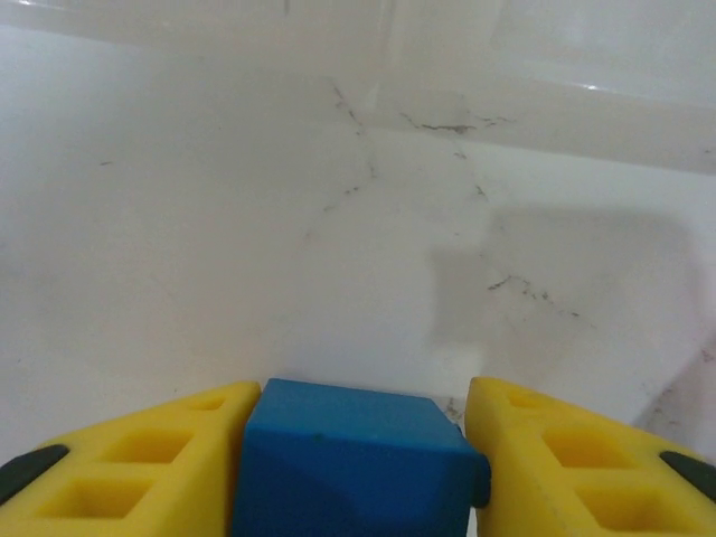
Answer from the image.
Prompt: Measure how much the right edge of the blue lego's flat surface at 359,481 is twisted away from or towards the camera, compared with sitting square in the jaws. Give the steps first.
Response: Normal (right, down, forward): x=0.05, y=0.04, z=-1.00
Line between the fingertips: x=1.00, y=0.01, z=-0.01
Result: 4° away

